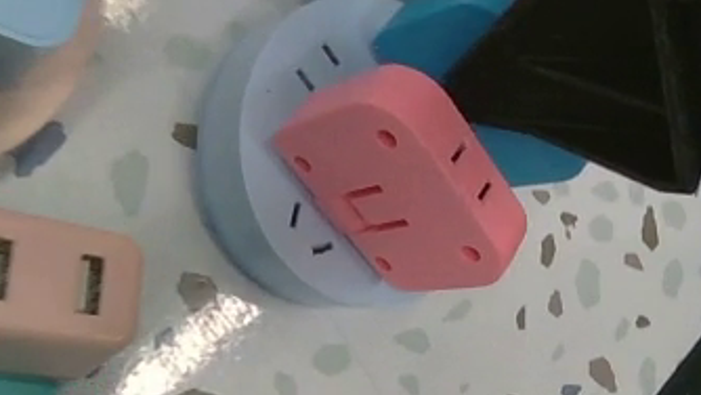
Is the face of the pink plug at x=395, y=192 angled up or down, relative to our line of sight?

Down.

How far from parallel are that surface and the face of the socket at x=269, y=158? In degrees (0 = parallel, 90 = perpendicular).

84°.

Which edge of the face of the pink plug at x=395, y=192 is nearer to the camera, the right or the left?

Right.

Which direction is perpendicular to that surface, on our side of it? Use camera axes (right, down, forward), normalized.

x=-0.52, y=0.68, z=-0.52

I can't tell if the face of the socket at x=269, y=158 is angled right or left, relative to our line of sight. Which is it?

Right.

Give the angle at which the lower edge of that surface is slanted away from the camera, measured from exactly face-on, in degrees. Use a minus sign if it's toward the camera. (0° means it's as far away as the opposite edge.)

-5

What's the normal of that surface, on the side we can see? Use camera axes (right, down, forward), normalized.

x=0.58, y=-0.04, z=-0.81

